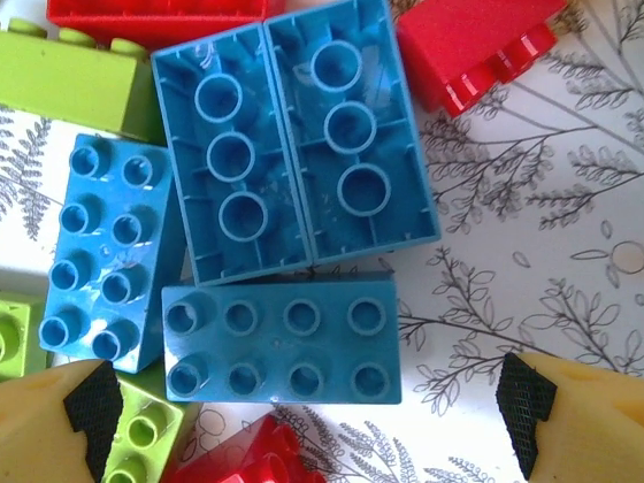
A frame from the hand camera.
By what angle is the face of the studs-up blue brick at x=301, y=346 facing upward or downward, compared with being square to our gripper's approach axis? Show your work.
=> Normal (right, down, forward): [-0.12, 0.07, -0.99]
Fingers: [-0.04, -0.49, 0.87]
Result: 26° up
